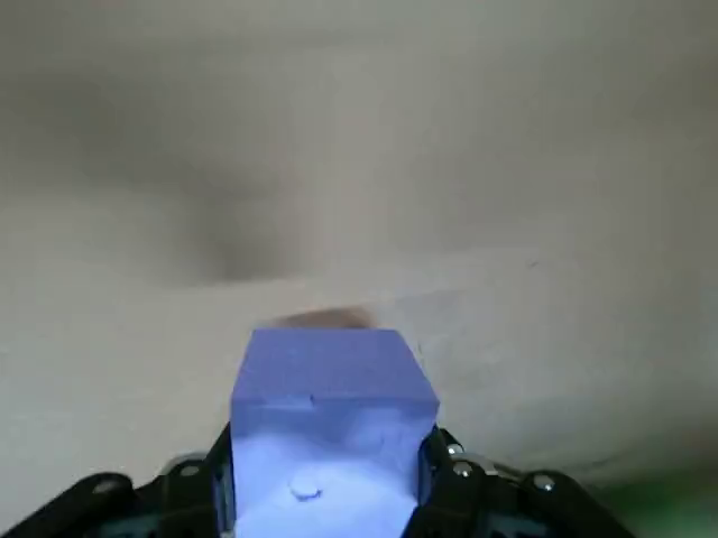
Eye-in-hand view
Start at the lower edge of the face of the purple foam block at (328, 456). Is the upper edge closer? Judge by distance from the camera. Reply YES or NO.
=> YES
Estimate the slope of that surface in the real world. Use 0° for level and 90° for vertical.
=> 5°
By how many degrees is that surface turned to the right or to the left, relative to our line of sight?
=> 3° right
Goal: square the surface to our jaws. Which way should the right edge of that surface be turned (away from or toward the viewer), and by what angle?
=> turn it 7° toward the viewer
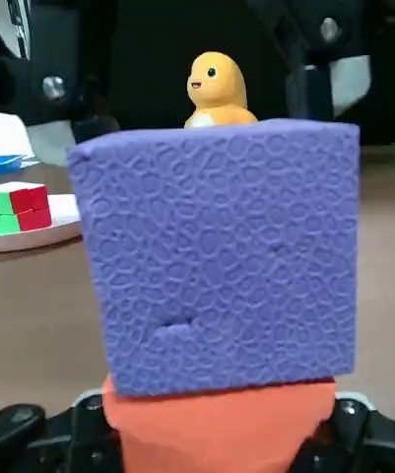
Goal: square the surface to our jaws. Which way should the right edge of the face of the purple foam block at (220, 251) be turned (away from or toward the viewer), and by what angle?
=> turn it 7° toward the viewer
